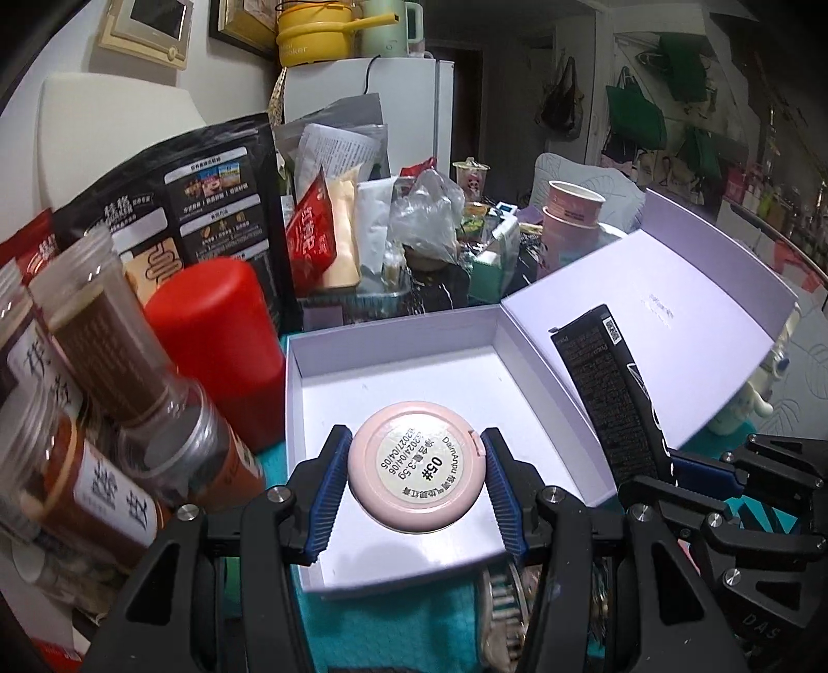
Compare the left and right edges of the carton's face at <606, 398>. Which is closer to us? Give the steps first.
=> Normal (right, down, forward): x=-0.75, y=0.21, z=-0.63
Result: right
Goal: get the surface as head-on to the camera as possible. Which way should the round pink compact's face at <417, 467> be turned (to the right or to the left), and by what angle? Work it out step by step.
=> Normal (right, down, forward): x=0.04, y=-0.62, z=-0.78
Result: turn it 3° left
